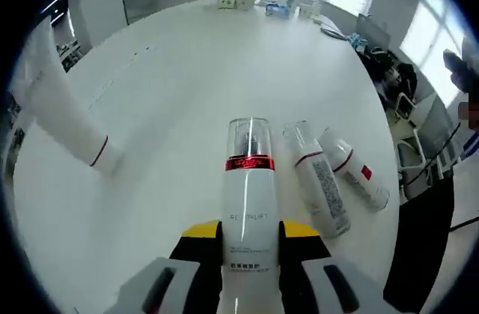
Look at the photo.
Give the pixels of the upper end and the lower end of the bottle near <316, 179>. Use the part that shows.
<294, 122> and <332, 237>

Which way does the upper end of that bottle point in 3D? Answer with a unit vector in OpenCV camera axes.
x=-0.21, y=-0.91, z=0.37

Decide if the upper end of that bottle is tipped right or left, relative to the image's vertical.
Left.

